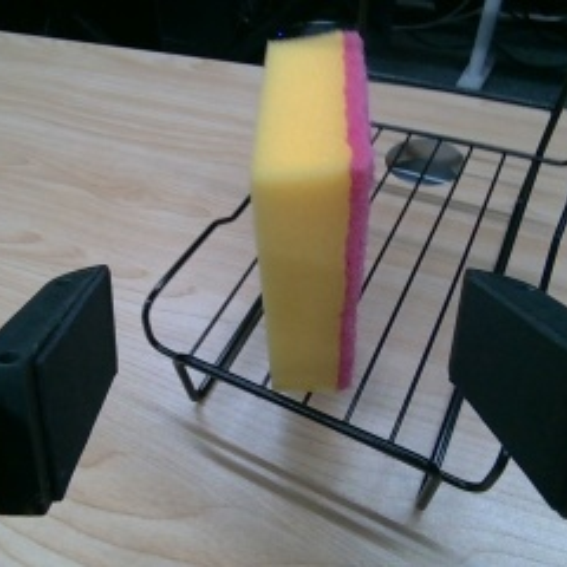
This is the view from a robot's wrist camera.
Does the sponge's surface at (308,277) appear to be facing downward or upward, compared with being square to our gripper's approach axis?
Down

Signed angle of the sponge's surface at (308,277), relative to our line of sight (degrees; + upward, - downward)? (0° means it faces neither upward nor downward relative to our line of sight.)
-48

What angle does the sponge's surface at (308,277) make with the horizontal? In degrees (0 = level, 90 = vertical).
88°

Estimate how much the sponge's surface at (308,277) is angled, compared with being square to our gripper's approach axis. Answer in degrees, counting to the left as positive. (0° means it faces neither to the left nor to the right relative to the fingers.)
7

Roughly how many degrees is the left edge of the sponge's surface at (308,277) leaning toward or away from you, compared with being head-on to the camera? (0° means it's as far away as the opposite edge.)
Away by 2°

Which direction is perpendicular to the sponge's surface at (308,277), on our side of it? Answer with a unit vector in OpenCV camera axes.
(-0.06, 0.75, -0.66)

